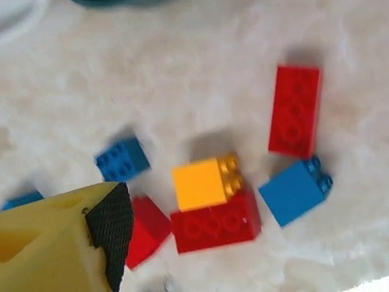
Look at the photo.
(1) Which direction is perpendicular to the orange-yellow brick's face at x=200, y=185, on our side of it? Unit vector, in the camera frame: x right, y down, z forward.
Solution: x=-0.44, y=0.13, z=-0.89
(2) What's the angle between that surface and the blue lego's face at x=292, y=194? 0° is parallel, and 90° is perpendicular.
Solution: 2 degrees
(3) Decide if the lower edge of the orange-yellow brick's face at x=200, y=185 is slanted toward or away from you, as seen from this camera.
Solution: away from me
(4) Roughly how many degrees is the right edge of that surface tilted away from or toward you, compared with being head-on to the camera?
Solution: toward me by 26 degrees
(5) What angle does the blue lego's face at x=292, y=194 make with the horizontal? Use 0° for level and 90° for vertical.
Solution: 2 degrees
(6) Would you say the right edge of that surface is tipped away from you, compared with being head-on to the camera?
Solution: no
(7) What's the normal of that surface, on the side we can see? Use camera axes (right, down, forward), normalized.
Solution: x=-0.44, y=0.10, z=-0.89
